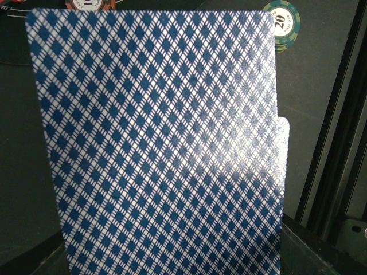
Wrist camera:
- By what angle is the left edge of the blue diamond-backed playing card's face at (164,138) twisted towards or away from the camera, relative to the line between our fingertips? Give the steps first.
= Normal (right, down, forward): x=0.14, y=0.13, z=-0.98
Line between the fingertips: x=1.00, y=0.00, z=-0.02
Result: 9 deg towards
